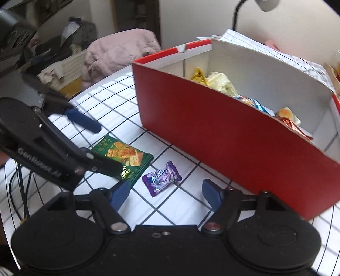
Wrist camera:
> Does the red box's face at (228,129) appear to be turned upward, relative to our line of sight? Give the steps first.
Normal (right, down, forward): x=-0.65, y=0.62, z=-0.45
Result: No.
